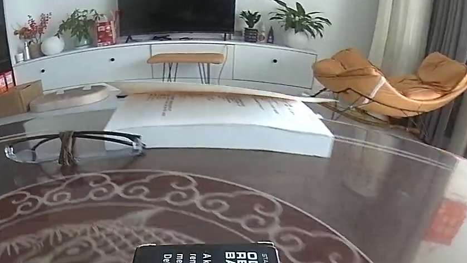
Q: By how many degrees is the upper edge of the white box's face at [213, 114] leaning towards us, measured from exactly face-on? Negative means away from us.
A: -69
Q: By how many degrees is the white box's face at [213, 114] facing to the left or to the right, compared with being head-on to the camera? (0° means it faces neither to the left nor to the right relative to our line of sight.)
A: 5 degrees to the right
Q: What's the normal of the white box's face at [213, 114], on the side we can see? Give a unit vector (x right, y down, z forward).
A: [0.07, -0.92, -0.39]
